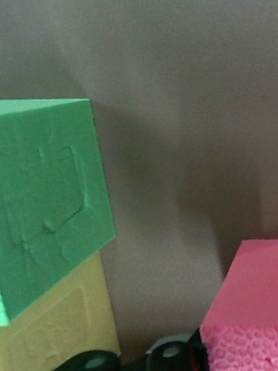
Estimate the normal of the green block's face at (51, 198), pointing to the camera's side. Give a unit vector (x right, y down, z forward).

[0.89, -0.02, -0.45]

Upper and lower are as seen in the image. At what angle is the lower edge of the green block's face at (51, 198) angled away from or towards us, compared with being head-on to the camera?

1 degree towards us

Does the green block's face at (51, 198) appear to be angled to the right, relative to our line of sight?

yes

